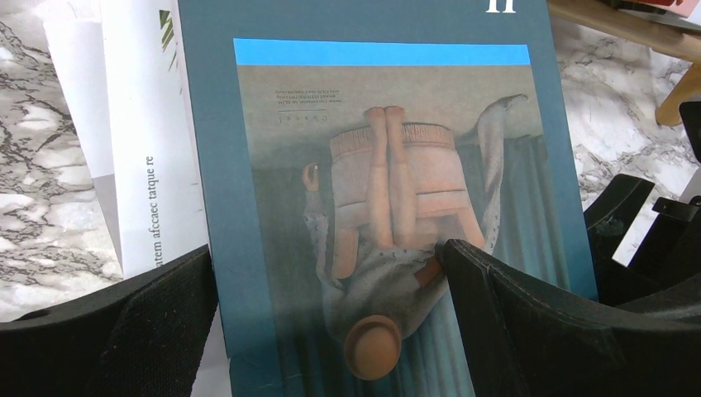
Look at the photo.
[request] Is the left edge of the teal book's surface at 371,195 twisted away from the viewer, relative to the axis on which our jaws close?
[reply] no
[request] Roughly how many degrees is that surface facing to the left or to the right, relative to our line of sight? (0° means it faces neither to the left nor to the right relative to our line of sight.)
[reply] to the right by 21°
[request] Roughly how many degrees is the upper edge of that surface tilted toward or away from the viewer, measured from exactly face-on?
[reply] away from the viewer by 8°
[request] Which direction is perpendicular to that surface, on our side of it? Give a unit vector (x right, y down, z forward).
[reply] [0.31, -0.12, -0.94]
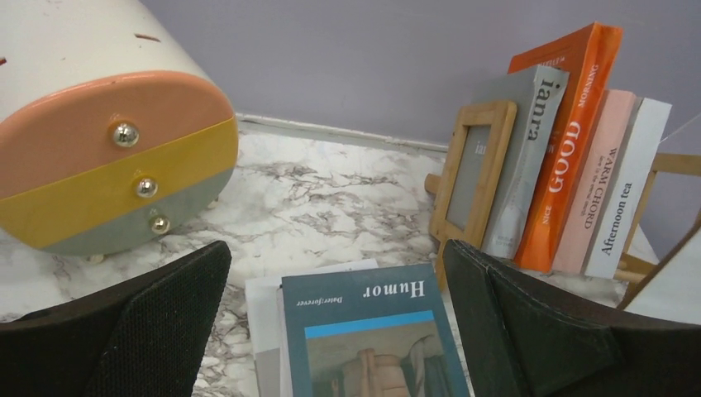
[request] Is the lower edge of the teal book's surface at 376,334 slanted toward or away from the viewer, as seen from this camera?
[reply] toward the viewer
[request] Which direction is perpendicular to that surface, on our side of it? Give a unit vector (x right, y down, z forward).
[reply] [0.25, -0.53, -0.81]
